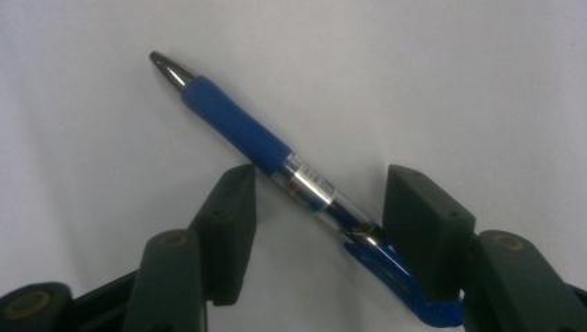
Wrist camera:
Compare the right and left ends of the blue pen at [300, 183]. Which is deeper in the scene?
the right end

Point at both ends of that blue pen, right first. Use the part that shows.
[457, 328] and [155, 49]

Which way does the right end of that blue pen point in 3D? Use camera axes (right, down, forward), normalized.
[0.73, 0.68, 0.10]

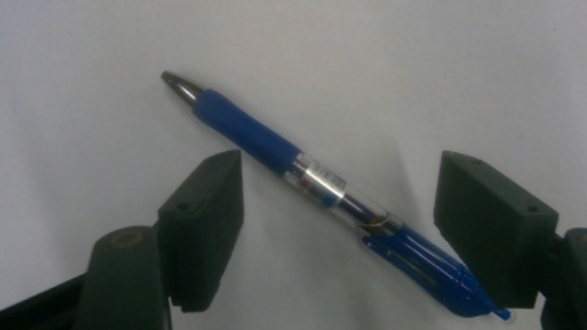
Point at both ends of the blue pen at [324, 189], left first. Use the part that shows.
[164, 71] and [508, 323]

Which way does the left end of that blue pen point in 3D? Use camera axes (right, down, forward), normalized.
[-0.81, -0.59, 0.00]

